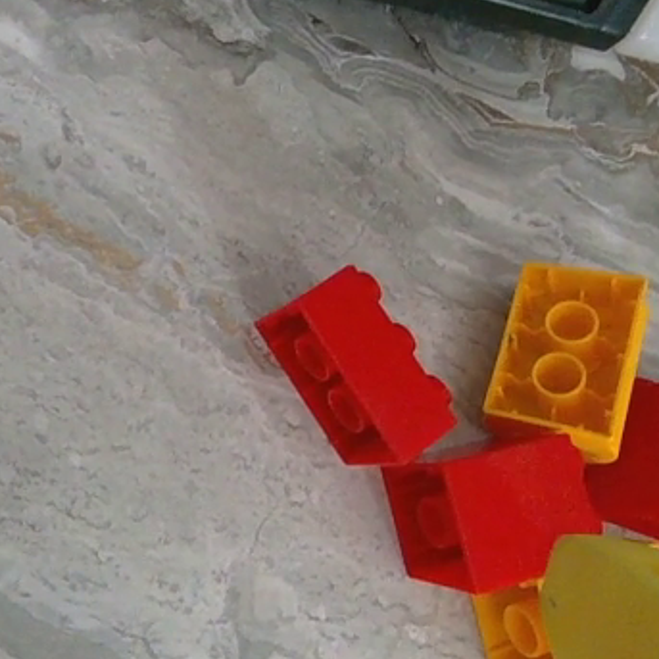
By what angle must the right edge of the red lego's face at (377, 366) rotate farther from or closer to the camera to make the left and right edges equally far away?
Turn it closer to the camera by 25 degrees

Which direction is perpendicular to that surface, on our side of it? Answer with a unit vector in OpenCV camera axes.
(0.36, -0.18, -0.91)

